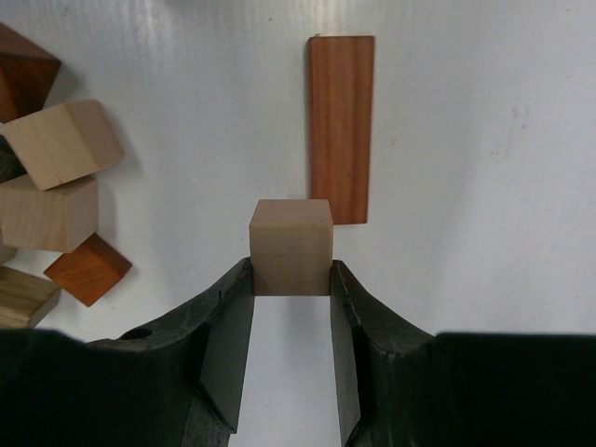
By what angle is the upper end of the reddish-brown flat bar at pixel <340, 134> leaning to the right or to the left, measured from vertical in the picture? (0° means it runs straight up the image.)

1° left

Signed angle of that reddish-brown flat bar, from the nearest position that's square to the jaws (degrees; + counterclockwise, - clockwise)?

3

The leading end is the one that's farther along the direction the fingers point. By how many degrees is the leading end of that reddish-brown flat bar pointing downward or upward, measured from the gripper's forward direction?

61° up

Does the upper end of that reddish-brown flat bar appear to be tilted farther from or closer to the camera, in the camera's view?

closer

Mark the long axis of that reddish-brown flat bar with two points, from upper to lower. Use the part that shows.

<338, 35> and <342, 224>

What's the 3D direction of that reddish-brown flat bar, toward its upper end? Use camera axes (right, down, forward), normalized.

[-0.06, -0.93, -0.37]

